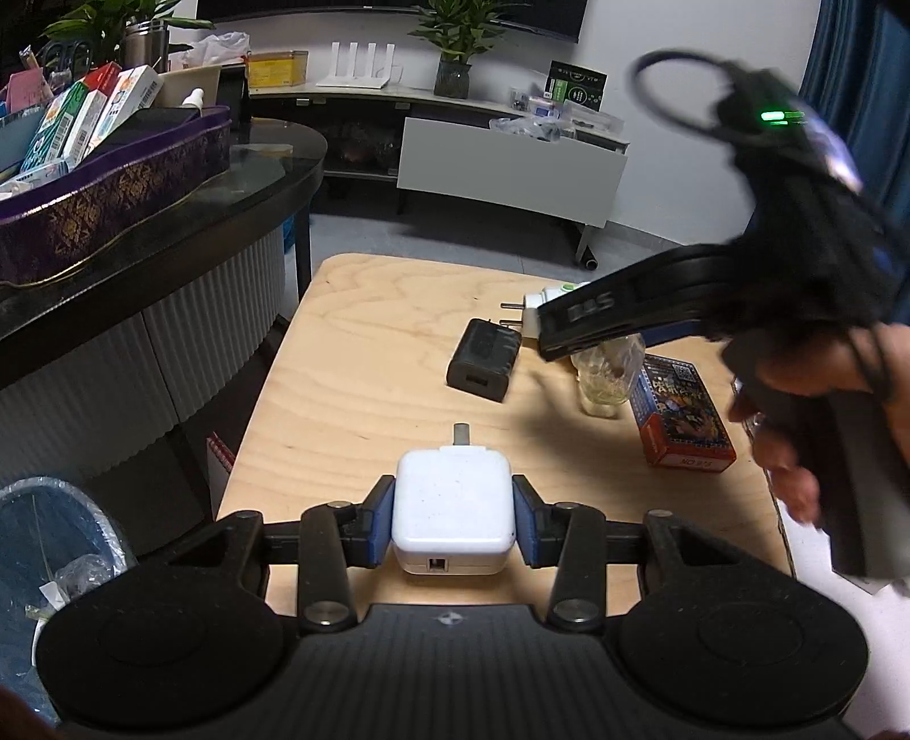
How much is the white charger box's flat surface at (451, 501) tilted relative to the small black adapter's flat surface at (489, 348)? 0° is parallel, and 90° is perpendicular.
6 degrees
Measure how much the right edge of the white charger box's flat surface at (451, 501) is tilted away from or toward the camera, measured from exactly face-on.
Away by 1 degree
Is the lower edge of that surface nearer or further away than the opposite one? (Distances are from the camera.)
Nearer
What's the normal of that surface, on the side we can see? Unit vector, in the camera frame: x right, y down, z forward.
[0.02, -0.76, -0.65]
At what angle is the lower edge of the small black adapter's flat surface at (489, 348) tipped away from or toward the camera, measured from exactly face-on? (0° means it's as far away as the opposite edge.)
Toward by 51 degrees
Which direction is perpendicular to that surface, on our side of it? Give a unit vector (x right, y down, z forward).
[0.12, -0.73, -0.67]
